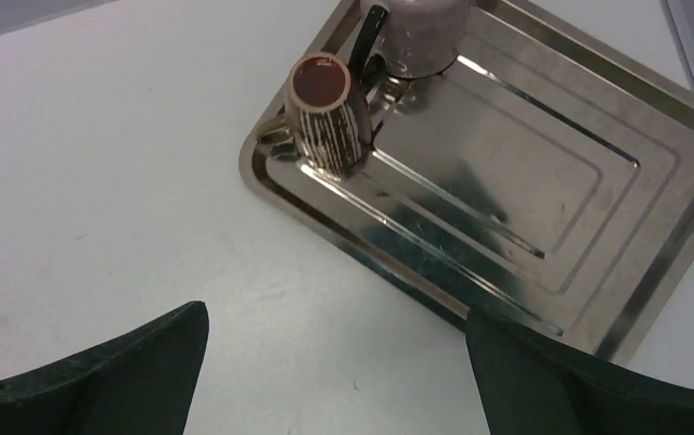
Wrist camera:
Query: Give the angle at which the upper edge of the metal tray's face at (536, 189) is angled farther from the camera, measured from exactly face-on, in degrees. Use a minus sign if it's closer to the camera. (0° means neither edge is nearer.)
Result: 15
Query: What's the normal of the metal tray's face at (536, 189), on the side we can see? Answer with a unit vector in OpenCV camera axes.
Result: x=-0.07, y=-0.19, z=-0.98
